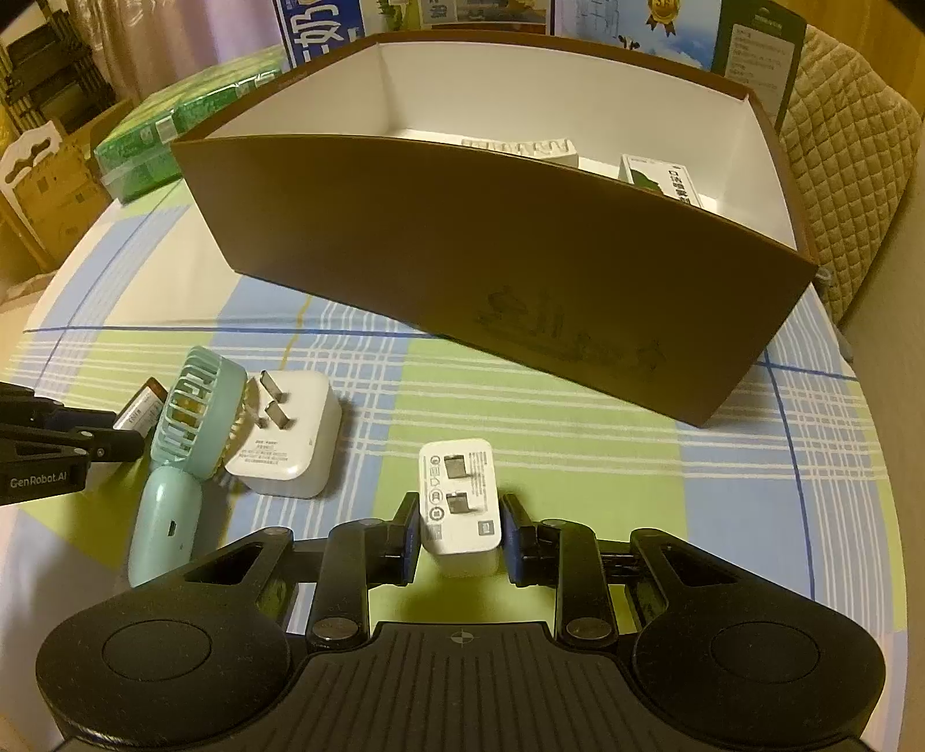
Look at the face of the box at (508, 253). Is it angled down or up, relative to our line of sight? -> Down
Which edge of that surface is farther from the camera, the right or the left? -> The left edge
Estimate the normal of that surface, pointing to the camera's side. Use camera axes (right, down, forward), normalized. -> [-0.43, 0.77, -0.48]
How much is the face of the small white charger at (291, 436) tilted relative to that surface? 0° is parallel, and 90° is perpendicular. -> 89 degrees
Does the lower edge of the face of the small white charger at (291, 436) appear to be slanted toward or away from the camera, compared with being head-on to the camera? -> Toward the camera
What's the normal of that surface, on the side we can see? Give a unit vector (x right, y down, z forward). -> [-0.01, -0.55, -0.84]
